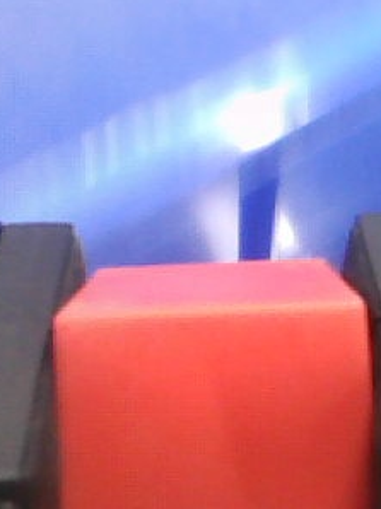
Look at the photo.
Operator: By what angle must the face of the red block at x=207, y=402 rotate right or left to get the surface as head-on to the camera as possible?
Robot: turn it 3° left
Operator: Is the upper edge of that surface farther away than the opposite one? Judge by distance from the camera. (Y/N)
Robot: N
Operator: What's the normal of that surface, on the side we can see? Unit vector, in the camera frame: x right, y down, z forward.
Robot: [0.03, 0.24, -0.97]
